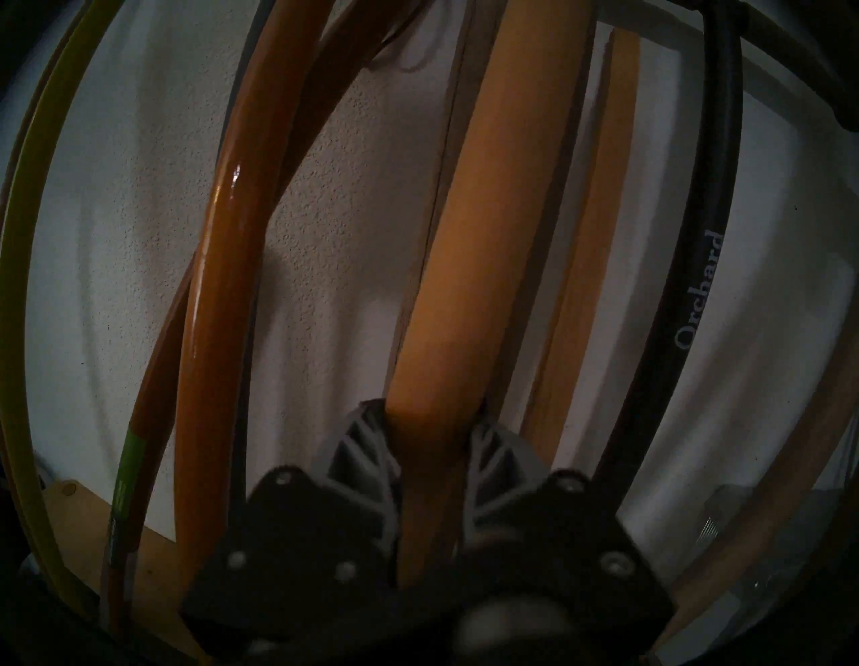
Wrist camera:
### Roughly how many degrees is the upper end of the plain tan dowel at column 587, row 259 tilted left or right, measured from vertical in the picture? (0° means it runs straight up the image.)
12° right.

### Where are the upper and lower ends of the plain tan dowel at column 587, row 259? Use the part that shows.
column 624, row 29 and column 530, row 458

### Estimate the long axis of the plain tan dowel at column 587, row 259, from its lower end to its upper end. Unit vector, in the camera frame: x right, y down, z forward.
(0.28, -0.96, -0.01)

